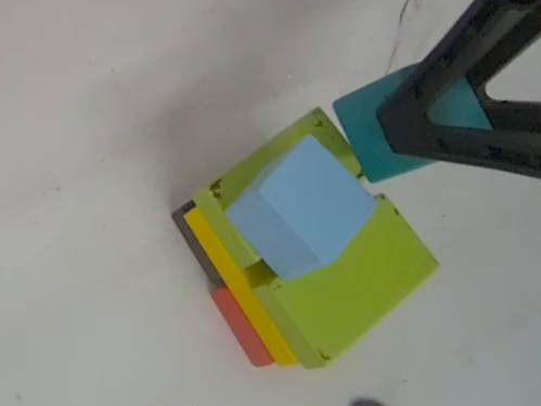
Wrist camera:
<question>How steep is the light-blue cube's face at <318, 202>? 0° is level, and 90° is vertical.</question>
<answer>1°</answer>
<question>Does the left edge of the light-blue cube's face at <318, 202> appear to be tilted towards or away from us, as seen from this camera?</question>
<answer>towards</answer>
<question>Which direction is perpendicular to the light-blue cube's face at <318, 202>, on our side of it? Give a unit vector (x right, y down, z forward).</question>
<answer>(0.41, -0.25, -0.88)</answer>
